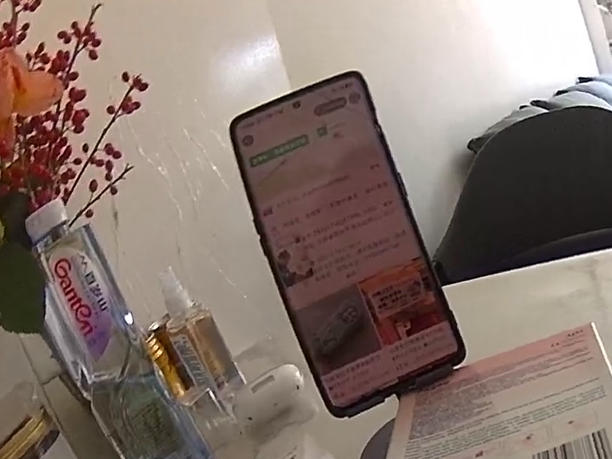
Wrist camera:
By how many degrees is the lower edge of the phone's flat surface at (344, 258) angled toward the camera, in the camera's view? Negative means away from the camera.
7
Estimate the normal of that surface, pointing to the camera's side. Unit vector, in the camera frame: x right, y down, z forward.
(-0.11, -0.17, -0.98)
